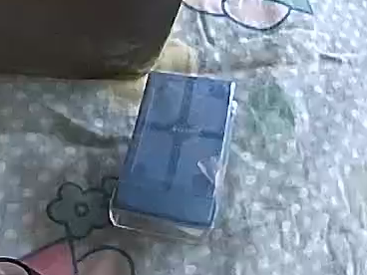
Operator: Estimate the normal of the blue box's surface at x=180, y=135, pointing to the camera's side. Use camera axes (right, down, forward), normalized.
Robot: [0.09, -0.57, -0.81]
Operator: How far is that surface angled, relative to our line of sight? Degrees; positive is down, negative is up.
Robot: -35
